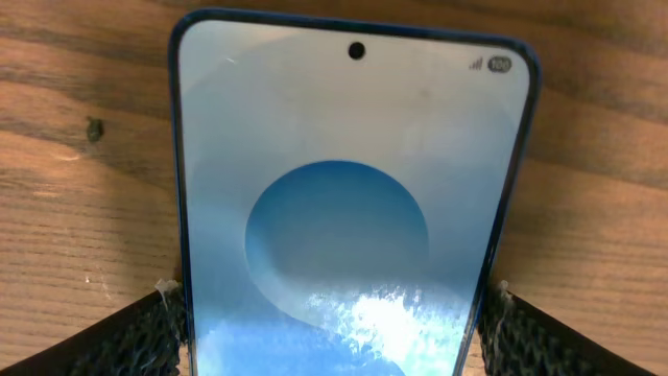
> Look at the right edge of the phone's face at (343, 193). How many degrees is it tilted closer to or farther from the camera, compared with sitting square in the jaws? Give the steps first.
Normal (right, down, forward): [0.01, 0.31, -0.95]
Line between the fingertips: [1.00, 0.01, -0.01]
Result: 1 degree farther
